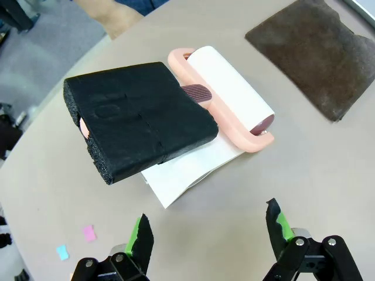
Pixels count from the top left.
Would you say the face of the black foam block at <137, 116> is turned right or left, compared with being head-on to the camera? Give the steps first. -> Normal (right, down, forward): x=0.39, y=-0.56, z=-0.73
Result: right
